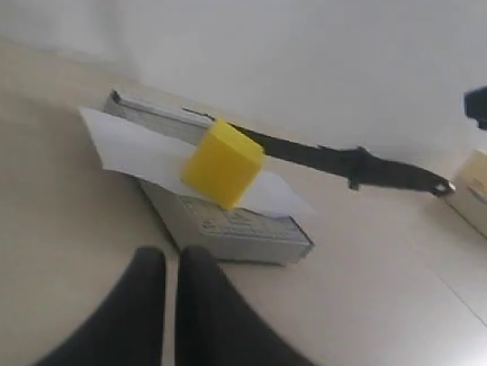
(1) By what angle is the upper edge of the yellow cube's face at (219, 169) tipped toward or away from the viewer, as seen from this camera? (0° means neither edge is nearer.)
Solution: 22 deg toward.
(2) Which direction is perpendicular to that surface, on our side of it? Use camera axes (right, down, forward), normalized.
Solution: [-0.12, 0.39, -0.91]
